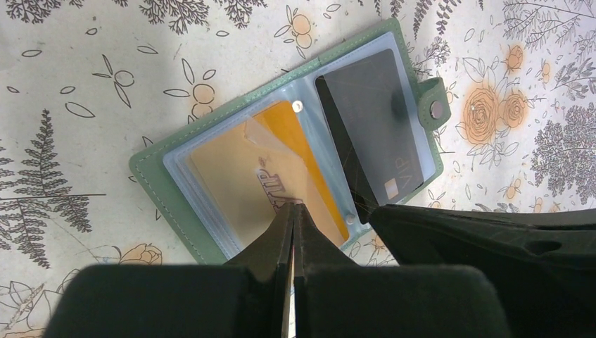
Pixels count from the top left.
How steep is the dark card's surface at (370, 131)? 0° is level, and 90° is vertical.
1 degree
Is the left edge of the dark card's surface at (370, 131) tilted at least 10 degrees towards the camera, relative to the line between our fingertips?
yep
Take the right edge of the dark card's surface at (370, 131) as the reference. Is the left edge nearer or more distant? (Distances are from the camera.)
nearer
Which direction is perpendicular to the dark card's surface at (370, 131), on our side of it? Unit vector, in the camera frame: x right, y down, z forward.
x=0.42, y=0.10, z=-0.90
